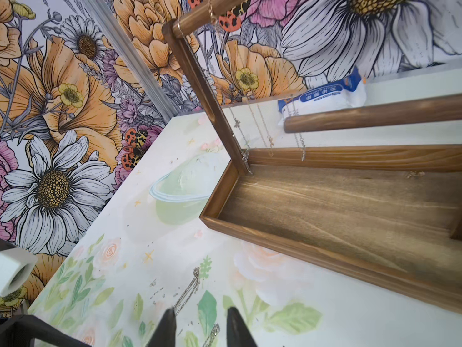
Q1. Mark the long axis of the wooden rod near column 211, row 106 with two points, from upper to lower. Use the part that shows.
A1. column 167, row 21 and column 246, row 174

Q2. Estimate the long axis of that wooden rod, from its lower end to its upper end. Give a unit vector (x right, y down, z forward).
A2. [-0.41, -0.67, -0.62]

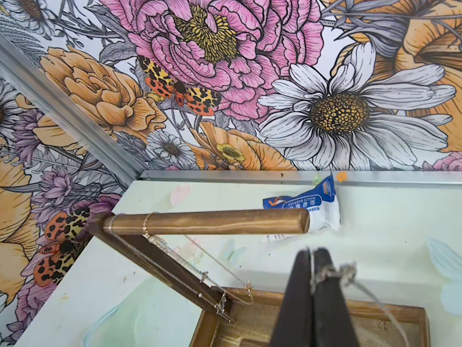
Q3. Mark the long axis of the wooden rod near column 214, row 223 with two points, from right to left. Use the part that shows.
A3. column 309, row 221 and column 101, row 225

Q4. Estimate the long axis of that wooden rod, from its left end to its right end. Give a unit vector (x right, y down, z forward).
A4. [0.79, -0.04, -0.61]

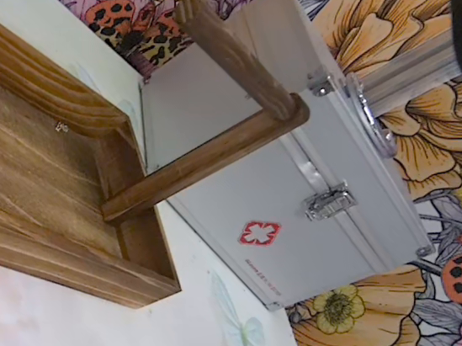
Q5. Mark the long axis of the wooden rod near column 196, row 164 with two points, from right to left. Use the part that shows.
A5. column 305, row 103 and column 103, row 217

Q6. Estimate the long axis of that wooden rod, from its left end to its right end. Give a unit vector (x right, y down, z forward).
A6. [0.87, -0.45, -0.22]

